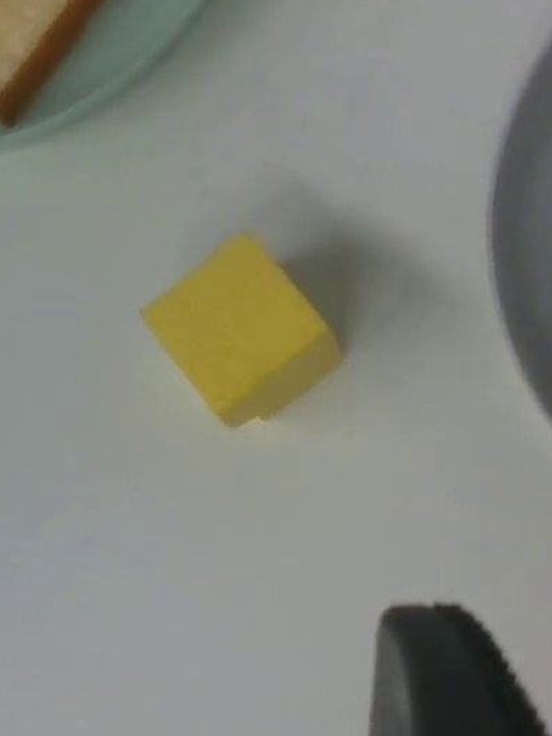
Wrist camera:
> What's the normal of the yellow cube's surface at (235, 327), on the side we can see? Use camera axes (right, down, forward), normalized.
x=-0.15, y=-0.22, z=-0.97
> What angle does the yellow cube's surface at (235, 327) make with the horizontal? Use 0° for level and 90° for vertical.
1 degree
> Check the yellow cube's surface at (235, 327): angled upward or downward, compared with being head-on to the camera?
upward
